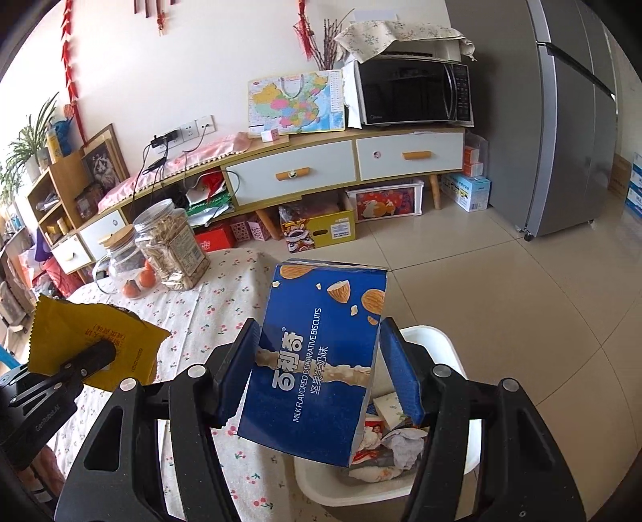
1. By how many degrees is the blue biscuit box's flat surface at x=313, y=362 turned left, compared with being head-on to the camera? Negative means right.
12
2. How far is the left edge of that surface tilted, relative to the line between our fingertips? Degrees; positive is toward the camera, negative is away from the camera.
-11
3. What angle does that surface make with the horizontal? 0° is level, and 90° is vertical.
26°.
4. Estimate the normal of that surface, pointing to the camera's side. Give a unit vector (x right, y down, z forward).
(-0.18, -0.41, -0.89)
